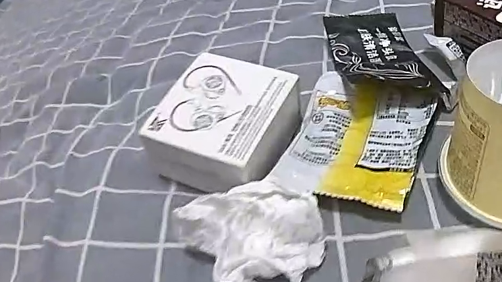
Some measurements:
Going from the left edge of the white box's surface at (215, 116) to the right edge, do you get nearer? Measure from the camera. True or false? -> True.
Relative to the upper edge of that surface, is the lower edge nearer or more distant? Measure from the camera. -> Nearer.
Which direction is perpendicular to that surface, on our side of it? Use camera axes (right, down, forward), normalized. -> x=-0.14, y=-0.63, z=-0.77
